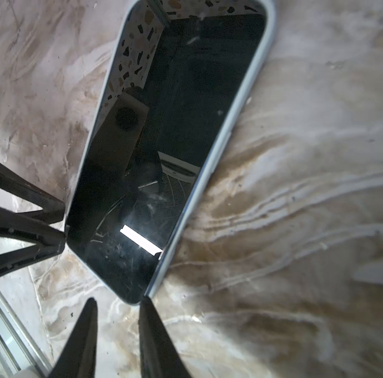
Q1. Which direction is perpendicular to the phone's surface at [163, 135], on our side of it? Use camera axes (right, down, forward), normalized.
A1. (-0.24, 0.02, -0.97)

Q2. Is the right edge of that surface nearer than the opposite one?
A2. Yes

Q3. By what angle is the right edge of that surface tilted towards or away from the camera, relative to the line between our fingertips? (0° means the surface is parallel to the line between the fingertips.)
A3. 33° towards

